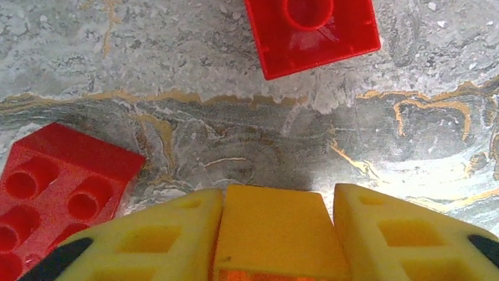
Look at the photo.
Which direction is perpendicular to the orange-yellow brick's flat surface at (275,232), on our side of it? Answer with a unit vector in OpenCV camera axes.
x=0.16, y=-0.90, z=-0.41
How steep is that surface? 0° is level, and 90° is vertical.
85°
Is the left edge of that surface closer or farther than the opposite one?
closer
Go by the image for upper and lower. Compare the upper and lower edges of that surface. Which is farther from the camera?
the upper edge
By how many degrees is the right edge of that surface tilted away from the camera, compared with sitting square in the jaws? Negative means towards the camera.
11
